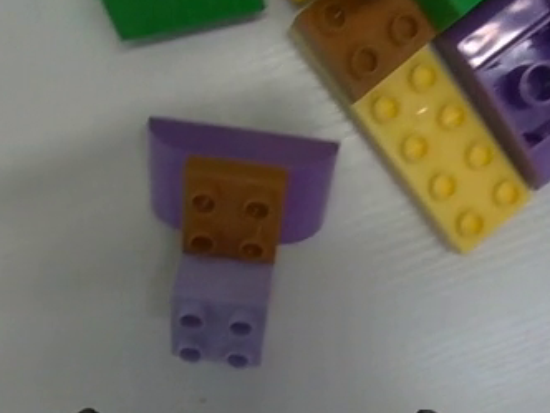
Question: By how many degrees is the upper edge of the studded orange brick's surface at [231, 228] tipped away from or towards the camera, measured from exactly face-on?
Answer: 31 degrees towards.

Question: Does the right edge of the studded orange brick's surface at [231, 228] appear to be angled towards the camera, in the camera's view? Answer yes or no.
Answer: Yes.

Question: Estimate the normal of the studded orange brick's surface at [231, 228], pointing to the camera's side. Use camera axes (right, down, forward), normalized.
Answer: x=-0.07, y=0.48, z=-0.87

